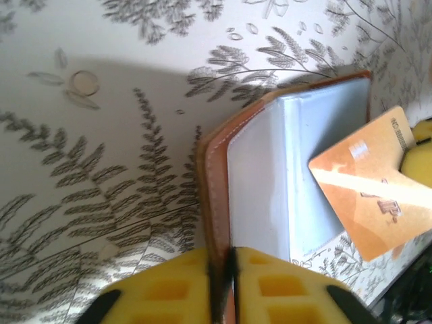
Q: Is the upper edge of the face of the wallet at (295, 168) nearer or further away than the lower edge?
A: Nearer
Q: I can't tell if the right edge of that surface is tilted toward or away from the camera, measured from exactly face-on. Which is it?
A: Away from the camera
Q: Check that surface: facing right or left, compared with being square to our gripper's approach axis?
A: Right
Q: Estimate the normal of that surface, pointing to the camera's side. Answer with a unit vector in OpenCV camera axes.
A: (0.59, 0.22, -0.78)
